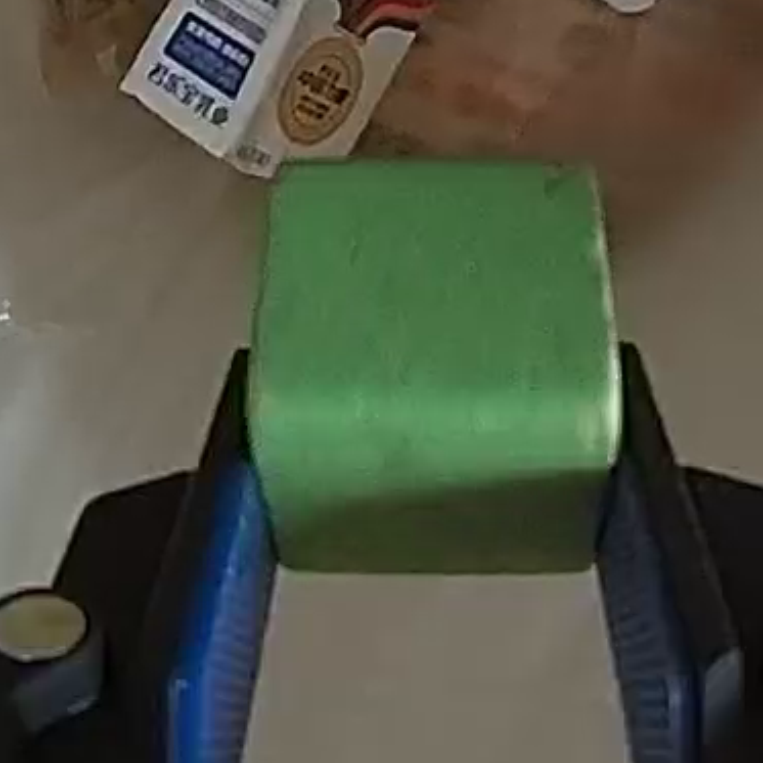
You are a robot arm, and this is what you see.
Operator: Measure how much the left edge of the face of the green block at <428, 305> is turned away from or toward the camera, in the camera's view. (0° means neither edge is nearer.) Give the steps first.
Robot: Normal (right, down, forward): x=-0.09, y=-0.30, z=-0.95
Result: 4 degrees away
